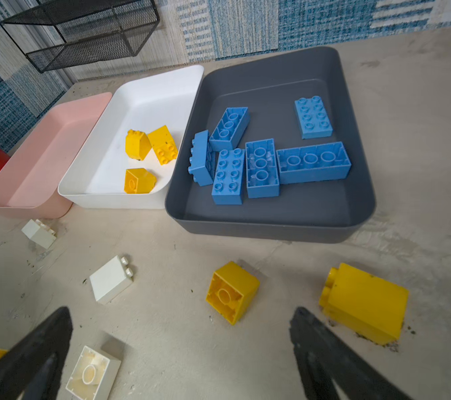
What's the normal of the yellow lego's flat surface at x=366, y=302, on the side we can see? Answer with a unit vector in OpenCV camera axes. x=-0.19, y=-0.56, z=-0.81
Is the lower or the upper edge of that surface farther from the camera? upper
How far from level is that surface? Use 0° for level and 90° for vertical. 1 degree
